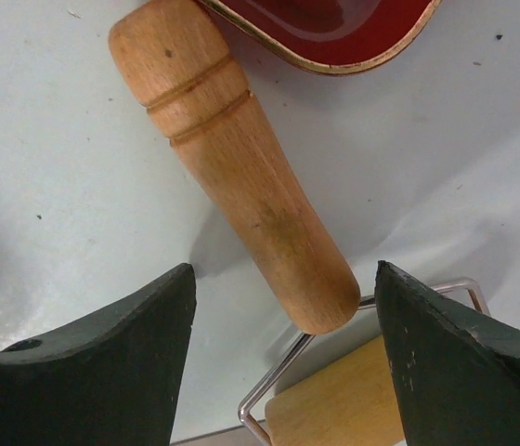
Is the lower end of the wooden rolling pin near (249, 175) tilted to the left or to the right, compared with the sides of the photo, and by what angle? 32° right
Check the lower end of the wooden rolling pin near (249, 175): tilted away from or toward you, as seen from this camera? Away
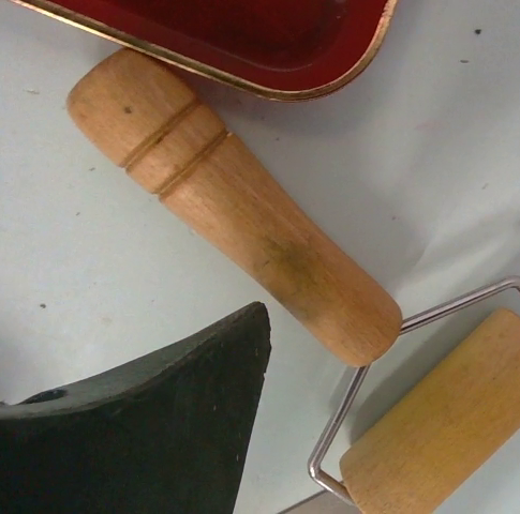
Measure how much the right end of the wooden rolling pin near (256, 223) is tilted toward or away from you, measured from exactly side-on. 13° away
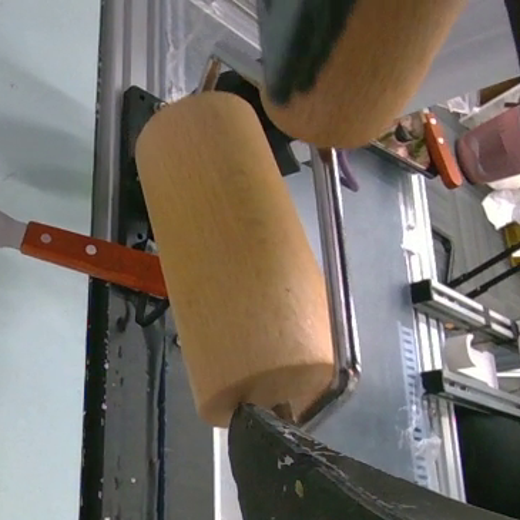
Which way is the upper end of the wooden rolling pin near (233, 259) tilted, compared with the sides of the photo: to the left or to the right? Left
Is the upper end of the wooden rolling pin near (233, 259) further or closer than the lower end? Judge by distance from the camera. Further
